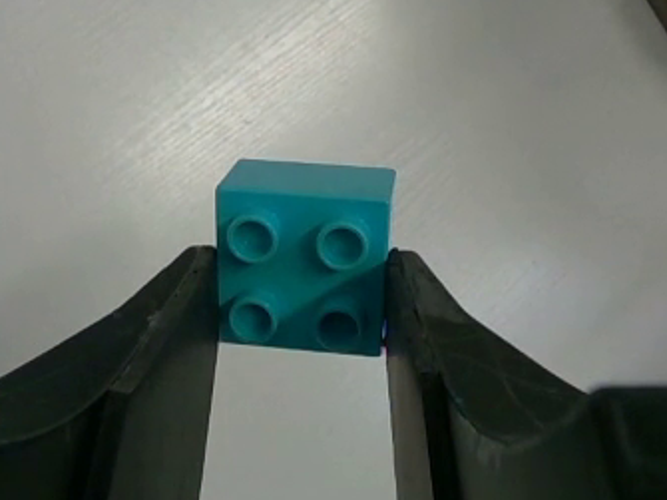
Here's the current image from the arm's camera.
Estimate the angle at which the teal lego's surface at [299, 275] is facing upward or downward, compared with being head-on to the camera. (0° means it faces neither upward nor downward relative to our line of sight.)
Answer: 20° down
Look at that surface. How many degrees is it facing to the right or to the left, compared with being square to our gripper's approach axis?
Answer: 8° left
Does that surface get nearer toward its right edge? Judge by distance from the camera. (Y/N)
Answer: Y
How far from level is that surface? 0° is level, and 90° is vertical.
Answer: 30°
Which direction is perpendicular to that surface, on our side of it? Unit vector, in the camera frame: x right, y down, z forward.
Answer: x=-0.12, y=0.31, z=-0.94
